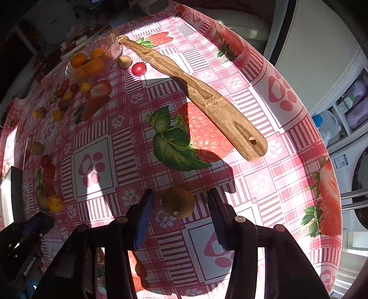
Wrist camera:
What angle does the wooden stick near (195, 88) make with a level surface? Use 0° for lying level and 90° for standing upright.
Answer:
0 degrees
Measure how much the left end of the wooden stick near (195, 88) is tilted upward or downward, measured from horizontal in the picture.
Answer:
40 degrees up
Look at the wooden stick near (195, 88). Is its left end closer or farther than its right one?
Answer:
Farther
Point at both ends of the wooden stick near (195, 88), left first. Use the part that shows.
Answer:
(117, 37) and (262, 156)
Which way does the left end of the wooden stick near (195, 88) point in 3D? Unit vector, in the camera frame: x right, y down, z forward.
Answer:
(-0.59, -0.74, 0.33)
